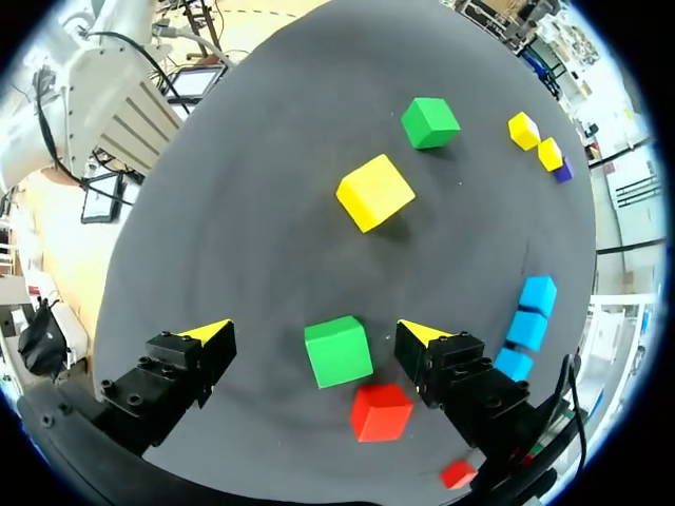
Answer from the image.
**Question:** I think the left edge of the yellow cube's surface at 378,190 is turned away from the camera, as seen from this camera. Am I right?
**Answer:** No

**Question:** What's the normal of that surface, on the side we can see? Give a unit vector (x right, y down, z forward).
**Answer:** (0.12, -0.04, -0.99)

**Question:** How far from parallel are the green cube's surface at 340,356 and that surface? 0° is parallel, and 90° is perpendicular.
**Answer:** 2°

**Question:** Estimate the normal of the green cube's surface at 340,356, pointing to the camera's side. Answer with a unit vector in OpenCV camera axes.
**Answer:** (0.12, -0.08, -0.99)

